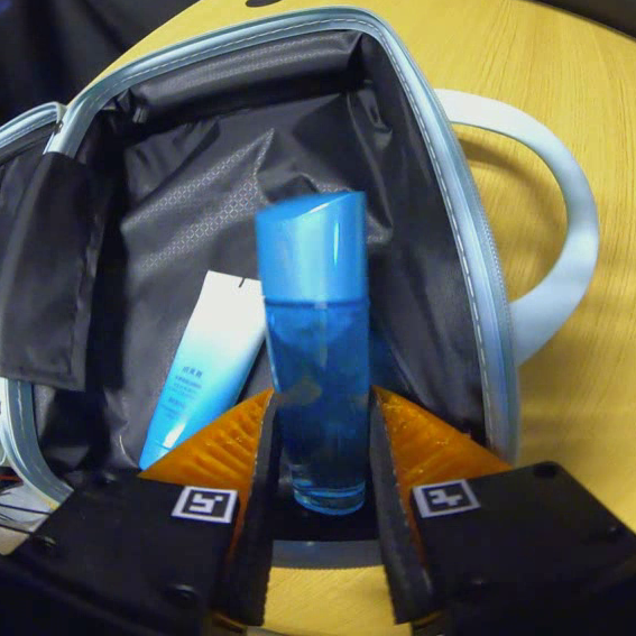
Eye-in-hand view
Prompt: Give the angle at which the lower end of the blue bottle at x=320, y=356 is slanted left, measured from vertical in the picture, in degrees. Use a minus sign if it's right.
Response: -4

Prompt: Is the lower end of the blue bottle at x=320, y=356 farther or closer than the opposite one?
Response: Farther

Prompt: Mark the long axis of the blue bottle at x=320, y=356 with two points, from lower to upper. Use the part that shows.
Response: x=331, y=515 and x=311, y=193

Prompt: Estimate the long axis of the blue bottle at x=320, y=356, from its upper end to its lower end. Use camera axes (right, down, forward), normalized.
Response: (0.05, 0.95, 0.31)

